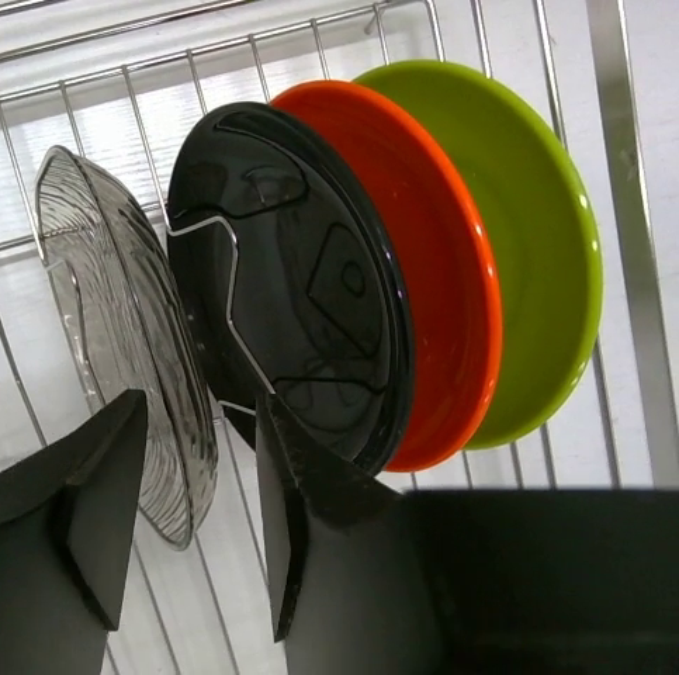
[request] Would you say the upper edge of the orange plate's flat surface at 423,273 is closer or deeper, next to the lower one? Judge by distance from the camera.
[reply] closer
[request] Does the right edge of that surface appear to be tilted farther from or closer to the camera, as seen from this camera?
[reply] closer to the camera
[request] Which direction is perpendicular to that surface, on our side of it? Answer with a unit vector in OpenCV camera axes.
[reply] [-0.76, 0.27, -0.59]
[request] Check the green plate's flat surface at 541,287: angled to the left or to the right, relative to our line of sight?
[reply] to the left
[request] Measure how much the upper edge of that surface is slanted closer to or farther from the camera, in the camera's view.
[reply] 13° closer to the camera
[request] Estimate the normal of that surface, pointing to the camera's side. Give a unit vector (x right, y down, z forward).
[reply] [-0.77, 0.25, -0.59]
